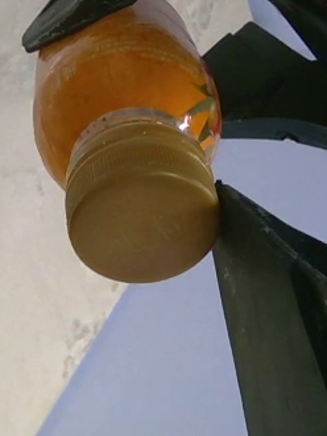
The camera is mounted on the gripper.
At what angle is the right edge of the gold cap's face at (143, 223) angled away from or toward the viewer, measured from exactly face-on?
6 degrees away from the viewer
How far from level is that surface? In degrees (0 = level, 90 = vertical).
47 degrees
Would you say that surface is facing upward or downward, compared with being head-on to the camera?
Downward
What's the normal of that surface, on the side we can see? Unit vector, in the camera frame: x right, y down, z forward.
[0.12, 0.61, -0.78]
